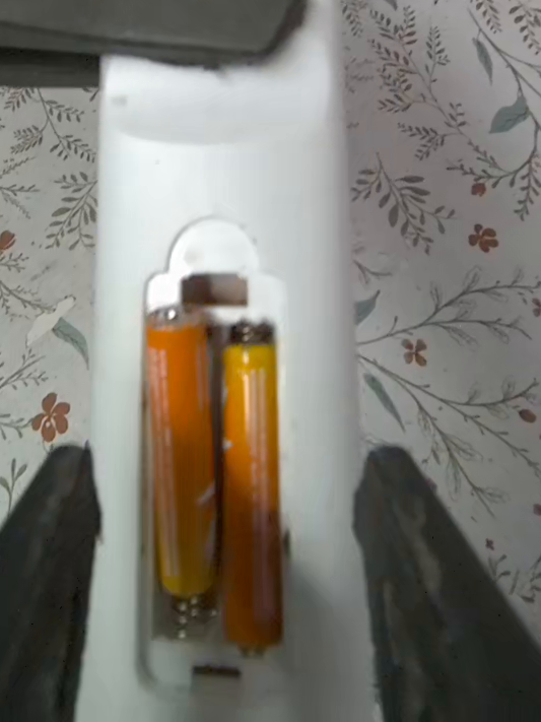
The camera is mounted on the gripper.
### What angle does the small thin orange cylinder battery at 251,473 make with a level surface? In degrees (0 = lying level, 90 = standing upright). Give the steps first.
Ends: upper 250,323; lower 253,653
Axis, lower to upper (right, down, forward): x=0.00, y=-0.99, z=-0.12
Up: x=0.06, y=-0.34, z=-0.94
Result: 27°

